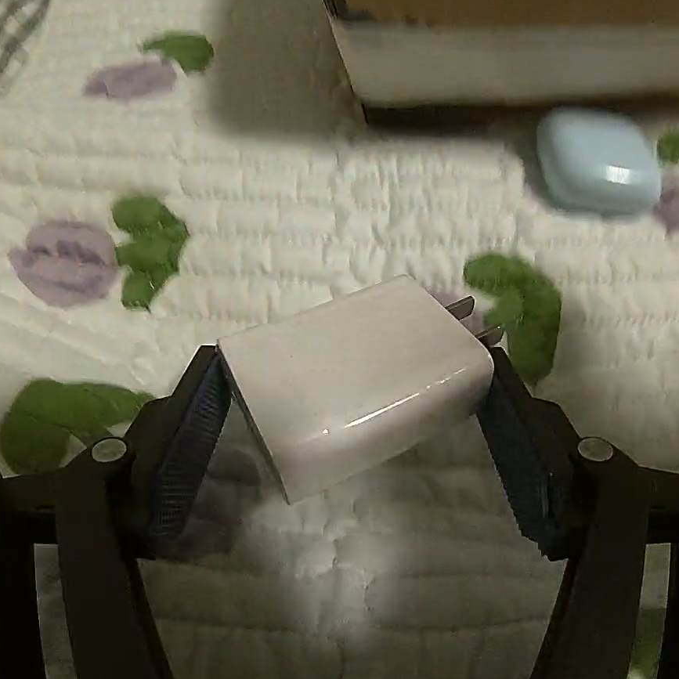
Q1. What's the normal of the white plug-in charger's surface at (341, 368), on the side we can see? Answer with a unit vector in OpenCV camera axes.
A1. x=-0.02, y=-0.65, z=-0.76

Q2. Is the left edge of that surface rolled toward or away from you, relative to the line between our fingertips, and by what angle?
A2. away by 1 degree

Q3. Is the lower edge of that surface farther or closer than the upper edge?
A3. closer

